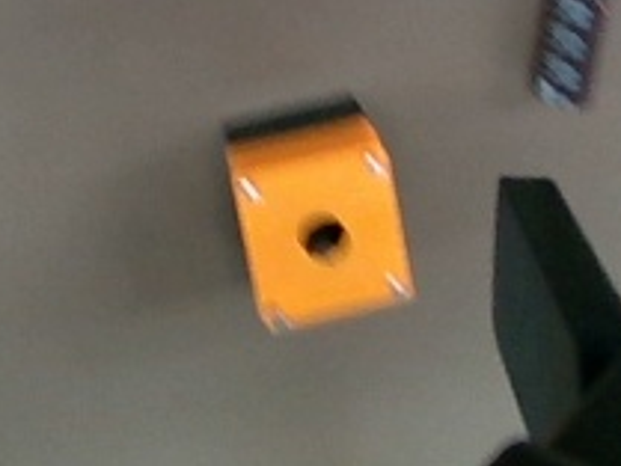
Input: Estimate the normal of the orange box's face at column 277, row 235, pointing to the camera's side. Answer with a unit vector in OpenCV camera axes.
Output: (0.15, 0.47, -0.87)
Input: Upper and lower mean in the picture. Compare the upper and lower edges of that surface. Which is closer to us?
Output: The upper edge
